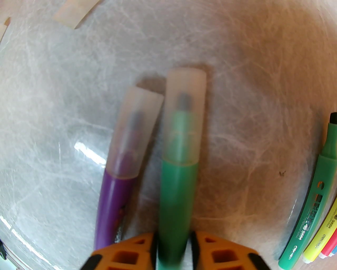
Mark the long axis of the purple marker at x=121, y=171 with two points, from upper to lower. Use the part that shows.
x=147, y=90 and x=102, y=251

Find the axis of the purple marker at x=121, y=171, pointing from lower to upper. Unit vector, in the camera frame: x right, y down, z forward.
[0.32, -0.95, -0.01]

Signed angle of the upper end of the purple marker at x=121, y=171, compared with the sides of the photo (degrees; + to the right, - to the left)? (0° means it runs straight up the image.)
16

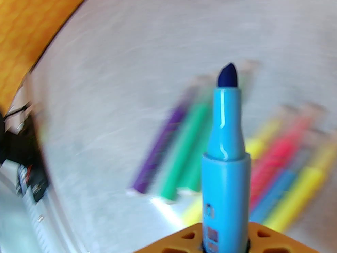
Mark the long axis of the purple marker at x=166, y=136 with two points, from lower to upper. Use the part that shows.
x=134, y=197 and x=201, y=74

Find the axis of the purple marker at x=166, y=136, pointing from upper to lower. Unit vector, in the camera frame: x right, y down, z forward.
[-0.49, 0.86, -0.13]

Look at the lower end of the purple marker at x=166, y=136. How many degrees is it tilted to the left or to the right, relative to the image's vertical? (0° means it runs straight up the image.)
left by 28°

